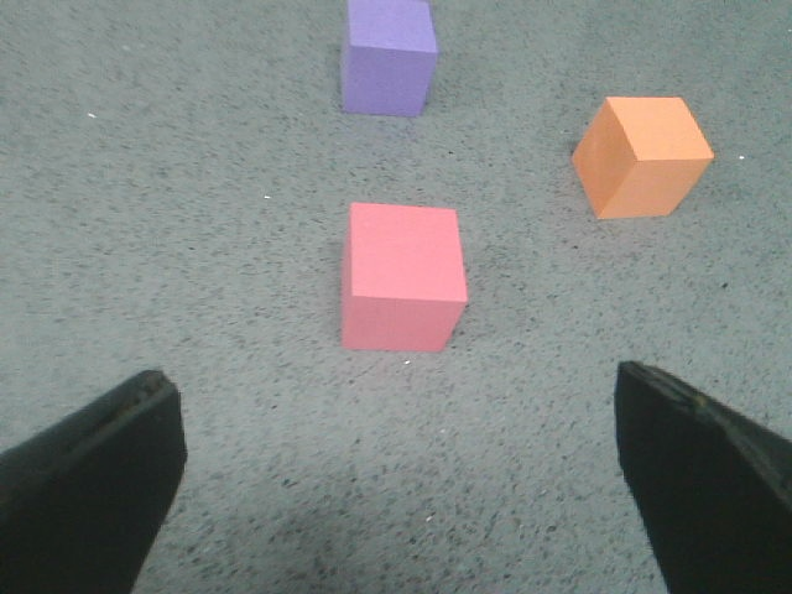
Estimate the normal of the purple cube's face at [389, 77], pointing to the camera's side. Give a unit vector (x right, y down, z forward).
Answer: x=0.07, y=0.87, z=-0.49
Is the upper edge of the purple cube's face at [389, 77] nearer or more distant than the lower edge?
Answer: Nearer.
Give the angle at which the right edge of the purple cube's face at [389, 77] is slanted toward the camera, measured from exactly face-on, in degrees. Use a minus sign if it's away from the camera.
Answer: -5
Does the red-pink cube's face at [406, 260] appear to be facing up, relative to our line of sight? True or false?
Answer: True.
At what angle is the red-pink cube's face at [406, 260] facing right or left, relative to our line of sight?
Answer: Right by 12°.
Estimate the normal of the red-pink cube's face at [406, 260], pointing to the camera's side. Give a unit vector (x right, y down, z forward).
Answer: x=0.16, y=-0.51, z=-0.84
